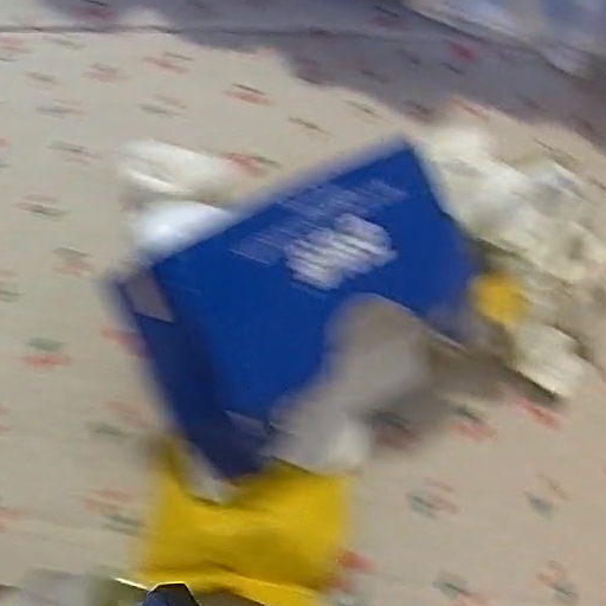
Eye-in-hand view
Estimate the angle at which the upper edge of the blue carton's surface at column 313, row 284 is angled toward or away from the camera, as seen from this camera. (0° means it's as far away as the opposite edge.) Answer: away by 8°
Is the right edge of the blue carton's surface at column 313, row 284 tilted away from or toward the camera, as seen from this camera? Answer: away
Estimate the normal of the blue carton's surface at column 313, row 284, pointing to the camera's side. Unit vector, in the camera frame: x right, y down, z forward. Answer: x=0.47, y=-0.10, z=-0.88
